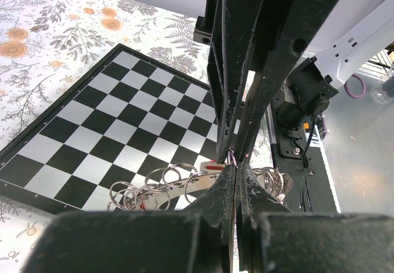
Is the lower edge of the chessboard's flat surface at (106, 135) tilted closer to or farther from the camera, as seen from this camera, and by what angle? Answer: 32° closer to the camera
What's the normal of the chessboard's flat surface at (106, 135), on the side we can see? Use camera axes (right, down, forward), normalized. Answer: [0.20, -0.53, -0.82]
